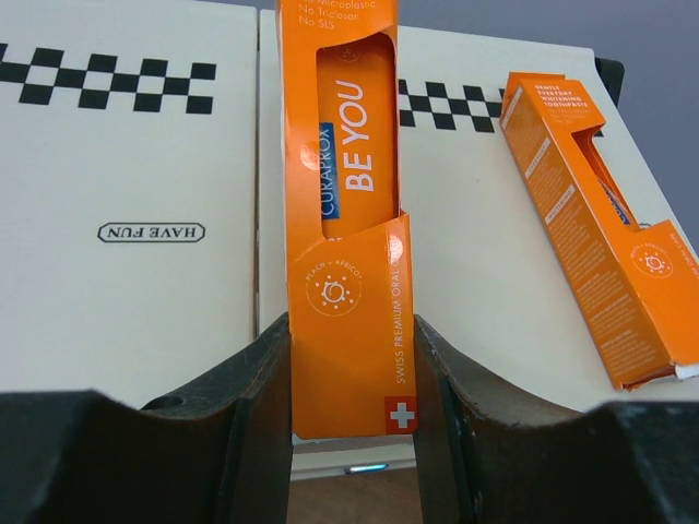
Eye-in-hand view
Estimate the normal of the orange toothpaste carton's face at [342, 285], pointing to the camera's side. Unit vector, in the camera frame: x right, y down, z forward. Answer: [0.04, -0.13, -0.99]
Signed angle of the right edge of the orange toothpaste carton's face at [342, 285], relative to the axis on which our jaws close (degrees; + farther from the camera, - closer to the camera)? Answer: 4
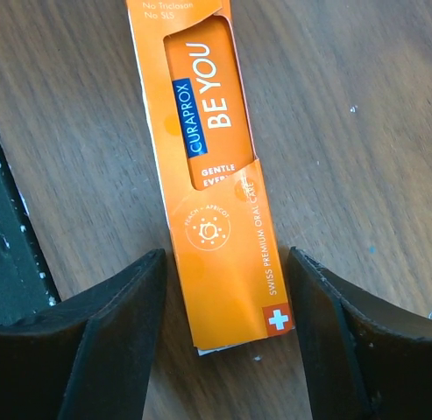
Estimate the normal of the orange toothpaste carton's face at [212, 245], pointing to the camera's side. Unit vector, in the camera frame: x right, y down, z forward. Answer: [-0.03, -0.13, -0.99]
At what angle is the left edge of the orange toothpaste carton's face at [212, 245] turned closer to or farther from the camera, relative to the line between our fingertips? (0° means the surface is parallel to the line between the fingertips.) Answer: 0°
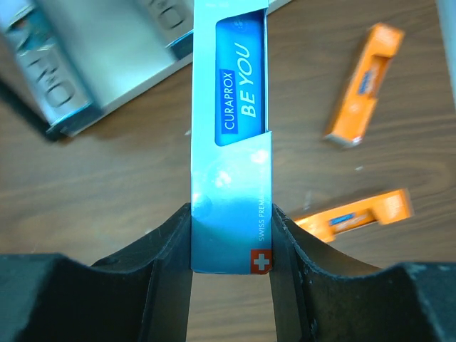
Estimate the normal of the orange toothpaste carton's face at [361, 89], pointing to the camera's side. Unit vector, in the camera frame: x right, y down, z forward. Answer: [0.00, -0.04, -1.00]
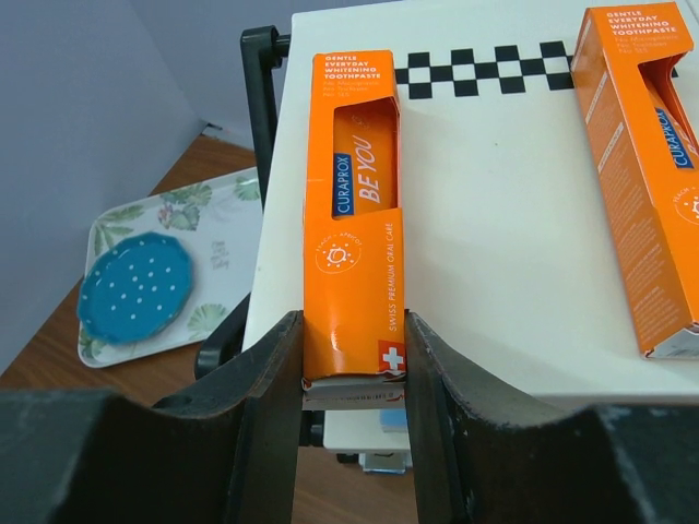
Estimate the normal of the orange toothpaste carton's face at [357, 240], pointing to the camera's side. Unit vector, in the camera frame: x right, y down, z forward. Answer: [-0.08, -0.47, -0.88]
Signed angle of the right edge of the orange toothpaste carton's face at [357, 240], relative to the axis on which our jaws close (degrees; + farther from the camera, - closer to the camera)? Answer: -4
